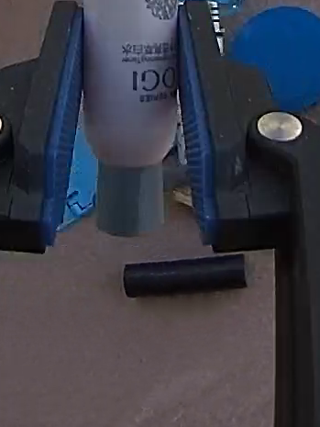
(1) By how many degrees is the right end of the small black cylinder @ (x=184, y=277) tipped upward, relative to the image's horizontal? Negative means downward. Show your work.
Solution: Ends: right (x=246, y=271); left (x=123, y=280)
Result: 4
